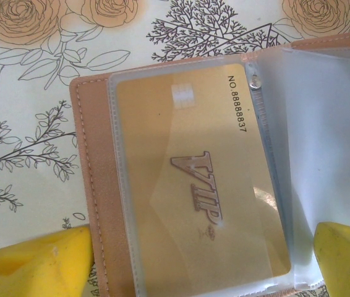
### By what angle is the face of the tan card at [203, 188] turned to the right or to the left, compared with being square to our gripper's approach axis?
4° to the right

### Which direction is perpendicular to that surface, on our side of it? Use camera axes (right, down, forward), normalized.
x=-0.05, y=-0.17, z=-0.98

